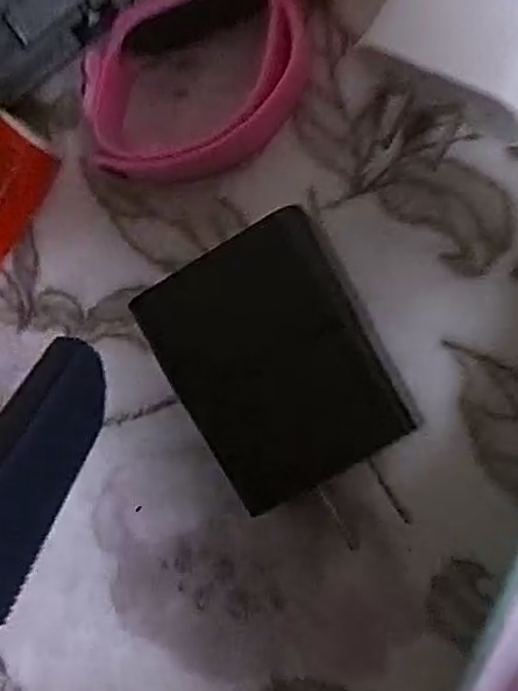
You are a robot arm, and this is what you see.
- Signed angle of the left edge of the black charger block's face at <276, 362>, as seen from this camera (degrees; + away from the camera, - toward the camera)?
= 15
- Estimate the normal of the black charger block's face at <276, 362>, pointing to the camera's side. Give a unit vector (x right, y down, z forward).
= [-0.28, -0.01, -0.96]
